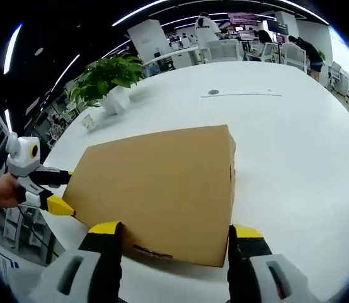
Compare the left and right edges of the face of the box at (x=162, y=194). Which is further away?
The left edge.

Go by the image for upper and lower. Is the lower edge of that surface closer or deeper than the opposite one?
Closer.

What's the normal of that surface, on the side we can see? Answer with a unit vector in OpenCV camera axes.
[-0.32, -0.66, -0.68]

